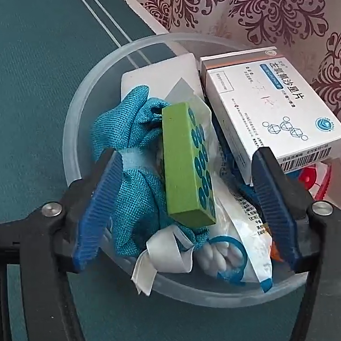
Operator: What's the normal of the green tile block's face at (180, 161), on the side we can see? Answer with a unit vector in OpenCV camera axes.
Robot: (-0.39, -0.40, -0.83)
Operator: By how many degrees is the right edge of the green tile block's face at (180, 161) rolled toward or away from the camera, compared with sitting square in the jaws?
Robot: 20° toward
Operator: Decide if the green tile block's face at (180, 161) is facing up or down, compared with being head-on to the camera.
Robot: up
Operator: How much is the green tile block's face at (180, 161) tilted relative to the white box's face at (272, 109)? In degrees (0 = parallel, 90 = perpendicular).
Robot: 20°
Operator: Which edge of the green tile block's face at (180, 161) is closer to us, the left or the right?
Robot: right
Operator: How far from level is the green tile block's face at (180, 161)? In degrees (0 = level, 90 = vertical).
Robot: 36°
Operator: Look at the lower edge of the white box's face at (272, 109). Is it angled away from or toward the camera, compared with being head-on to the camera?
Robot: toward
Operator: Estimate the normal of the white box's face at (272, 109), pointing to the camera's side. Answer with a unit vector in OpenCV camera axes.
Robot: (-0.08, -0.56, -0.83)
